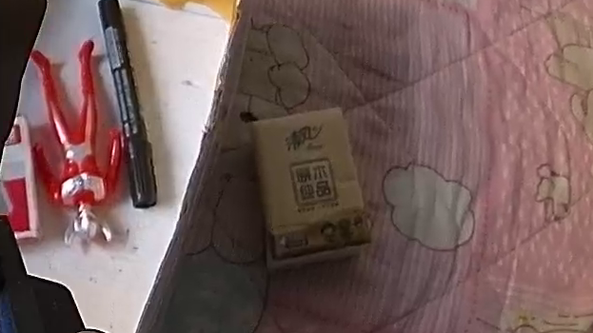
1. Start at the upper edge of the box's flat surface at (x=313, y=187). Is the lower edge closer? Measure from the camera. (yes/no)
Yes.
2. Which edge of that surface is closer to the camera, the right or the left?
The left edge.
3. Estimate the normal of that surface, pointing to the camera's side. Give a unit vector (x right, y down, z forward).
(0.19, -0.40, -0.89)
